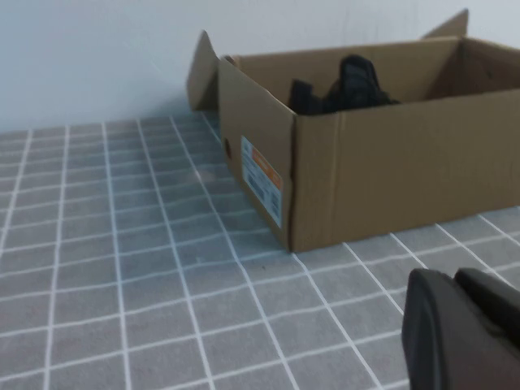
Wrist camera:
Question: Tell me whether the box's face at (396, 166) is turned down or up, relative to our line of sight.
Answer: down

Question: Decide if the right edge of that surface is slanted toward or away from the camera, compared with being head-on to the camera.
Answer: away

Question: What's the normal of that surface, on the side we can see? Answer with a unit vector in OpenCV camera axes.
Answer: [0.33, 0.51, -0.80]

